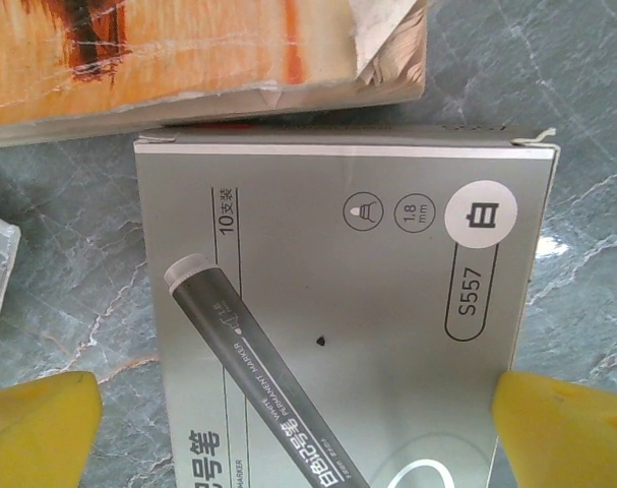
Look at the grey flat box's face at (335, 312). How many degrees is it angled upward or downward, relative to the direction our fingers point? Upward by 7 degrees.
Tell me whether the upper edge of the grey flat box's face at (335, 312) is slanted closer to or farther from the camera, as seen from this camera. Closer to the camera.
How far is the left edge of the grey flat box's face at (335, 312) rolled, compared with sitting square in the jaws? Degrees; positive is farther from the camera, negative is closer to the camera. 4
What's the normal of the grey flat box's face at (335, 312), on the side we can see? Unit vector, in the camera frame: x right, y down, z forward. x=-0.05, y=0.33, z=-0.94
